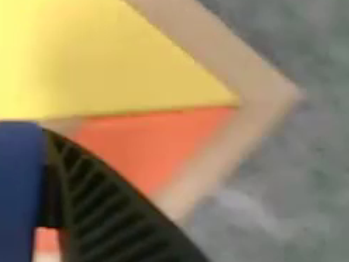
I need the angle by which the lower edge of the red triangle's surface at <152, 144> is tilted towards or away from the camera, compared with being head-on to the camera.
27° away
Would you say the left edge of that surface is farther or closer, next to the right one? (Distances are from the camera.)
Closer
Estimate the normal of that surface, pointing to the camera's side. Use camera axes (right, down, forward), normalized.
(0.20, 0.42, -0.88)
